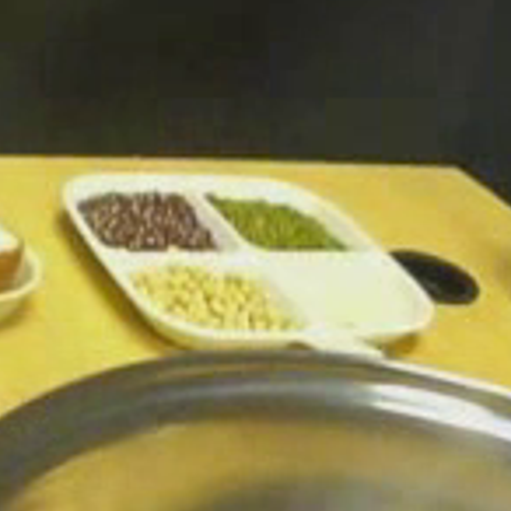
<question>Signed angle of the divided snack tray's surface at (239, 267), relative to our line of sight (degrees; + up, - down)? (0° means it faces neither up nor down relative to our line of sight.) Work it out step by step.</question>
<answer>Normal (right, down, forward): x=0.24, y=-0.87, z=-0.43
Result: 63</answer>
